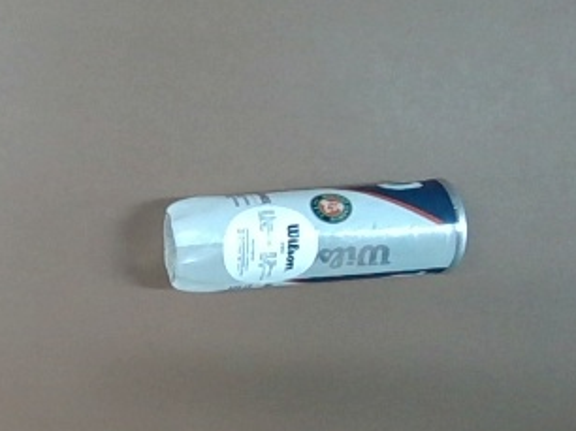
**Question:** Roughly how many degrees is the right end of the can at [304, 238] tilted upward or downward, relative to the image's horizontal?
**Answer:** 6° up

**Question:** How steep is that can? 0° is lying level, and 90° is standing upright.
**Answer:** 0°

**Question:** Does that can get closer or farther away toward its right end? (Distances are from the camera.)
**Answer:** farther away

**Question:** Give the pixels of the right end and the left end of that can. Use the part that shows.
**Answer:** [464, 221] and [164, 253]

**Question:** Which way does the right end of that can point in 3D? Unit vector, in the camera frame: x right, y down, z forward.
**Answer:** [0.95, -0.10, 0.29]

